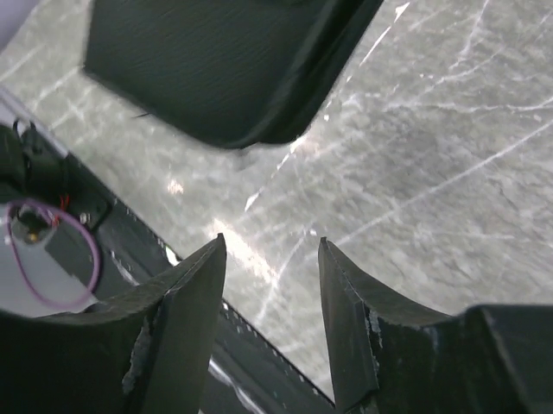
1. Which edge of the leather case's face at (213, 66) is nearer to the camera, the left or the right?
The right edge
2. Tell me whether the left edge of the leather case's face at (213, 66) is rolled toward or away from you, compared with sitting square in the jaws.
Away from me
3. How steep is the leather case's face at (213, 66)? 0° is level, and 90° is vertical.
32°
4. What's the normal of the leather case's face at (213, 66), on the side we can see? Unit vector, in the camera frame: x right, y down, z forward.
[-0.21, 0.42, -0.88]
